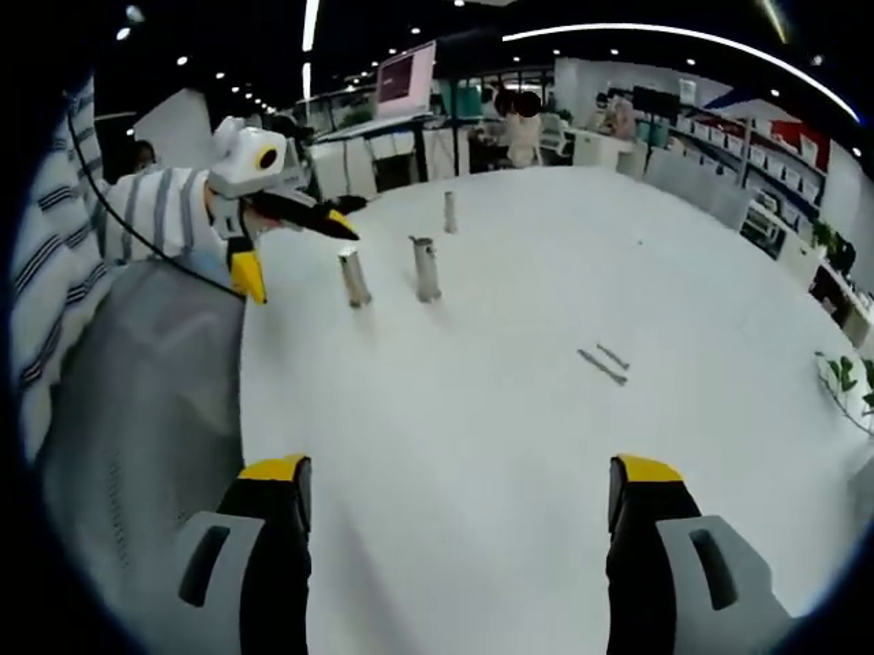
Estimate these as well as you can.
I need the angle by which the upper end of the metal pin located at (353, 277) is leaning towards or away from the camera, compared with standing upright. 0 deg
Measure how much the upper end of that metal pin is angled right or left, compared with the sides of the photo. 16 deg left
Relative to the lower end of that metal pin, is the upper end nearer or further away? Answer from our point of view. Nearer
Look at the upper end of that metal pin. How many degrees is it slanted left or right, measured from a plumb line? 0 deg
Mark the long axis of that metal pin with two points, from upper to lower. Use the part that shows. (345, 247) and (362, 306)
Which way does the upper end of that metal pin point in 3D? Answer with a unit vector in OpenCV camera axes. (-0.08, -0.73, -0.68)
